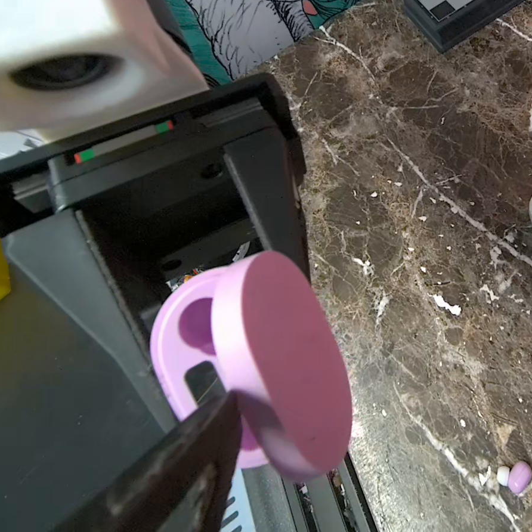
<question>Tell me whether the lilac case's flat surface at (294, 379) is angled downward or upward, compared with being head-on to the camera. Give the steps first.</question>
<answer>Normal (right, down, forward): [0.72, -0.40, -0.57]
Result: Up.</answer>
